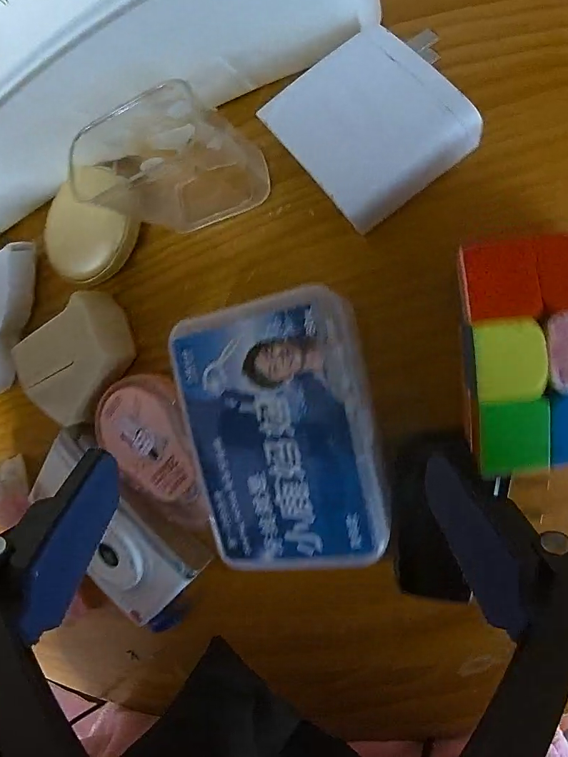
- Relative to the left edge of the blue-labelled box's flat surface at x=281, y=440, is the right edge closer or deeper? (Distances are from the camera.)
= closer
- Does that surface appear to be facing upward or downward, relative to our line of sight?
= down
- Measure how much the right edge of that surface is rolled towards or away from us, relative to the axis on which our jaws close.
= towards by 20 degrees
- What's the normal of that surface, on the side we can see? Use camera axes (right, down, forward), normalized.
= [-0.32, 0.12, -0.94]
